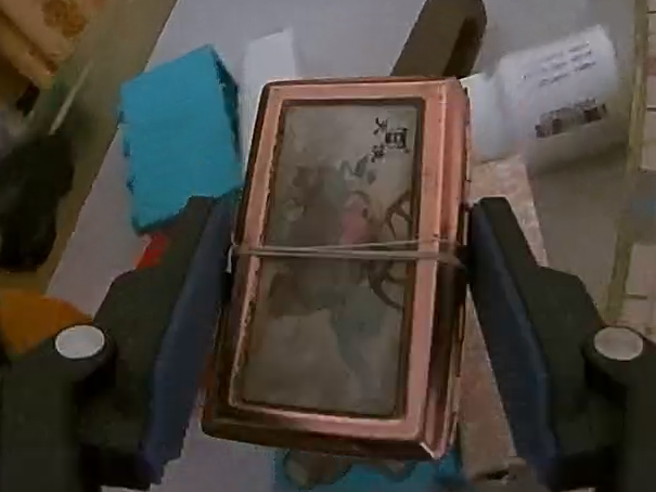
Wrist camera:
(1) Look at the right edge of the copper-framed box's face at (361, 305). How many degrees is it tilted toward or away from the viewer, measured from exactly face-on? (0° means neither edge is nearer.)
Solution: toward the viewer by 7 degrees
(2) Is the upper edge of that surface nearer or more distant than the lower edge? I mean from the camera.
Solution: more distant
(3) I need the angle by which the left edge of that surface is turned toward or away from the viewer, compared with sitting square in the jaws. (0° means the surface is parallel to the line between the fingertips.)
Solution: away from the viewer by 8 degrees
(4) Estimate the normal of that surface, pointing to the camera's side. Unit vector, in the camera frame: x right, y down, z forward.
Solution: (-0.16, -0.36, -0.92)
